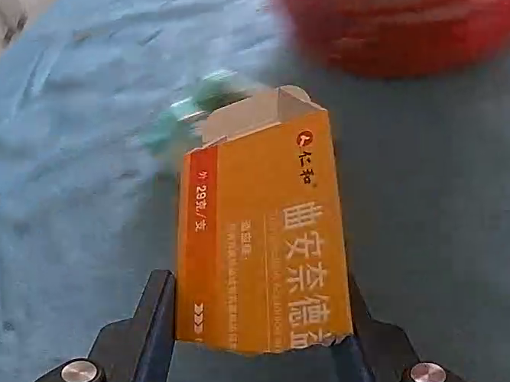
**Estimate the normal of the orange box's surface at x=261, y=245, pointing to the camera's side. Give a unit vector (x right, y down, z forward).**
[-0.52, -0.39, -0.76]

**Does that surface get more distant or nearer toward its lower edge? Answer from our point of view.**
nearer

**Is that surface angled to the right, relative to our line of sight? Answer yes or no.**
no

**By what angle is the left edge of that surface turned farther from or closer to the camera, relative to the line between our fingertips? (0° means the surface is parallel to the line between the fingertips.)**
farther from the camera by 32°

